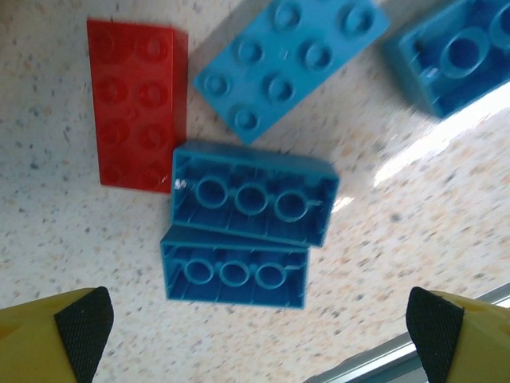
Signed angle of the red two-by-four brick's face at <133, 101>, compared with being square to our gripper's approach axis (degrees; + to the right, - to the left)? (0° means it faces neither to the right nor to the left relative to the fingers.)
-4

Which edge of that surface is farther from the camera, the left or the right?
left

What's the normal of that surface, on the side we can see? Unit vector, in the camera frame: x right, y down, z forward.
[-0.09, 0.36, -0.93]

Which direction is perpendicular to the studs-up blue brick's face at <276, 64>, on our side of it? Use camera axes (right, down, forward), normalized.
[-0.10, 0.36, -0.93]

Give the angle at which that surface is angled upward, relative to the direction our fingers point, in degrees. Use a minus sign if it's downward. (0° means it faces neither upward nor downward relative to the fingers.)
6

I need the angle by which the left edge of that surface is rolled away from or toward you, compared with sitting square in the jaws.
away by 5 deg

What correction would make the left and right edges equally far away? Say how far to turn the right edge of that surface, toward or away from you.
turn it away from me by 2 deg

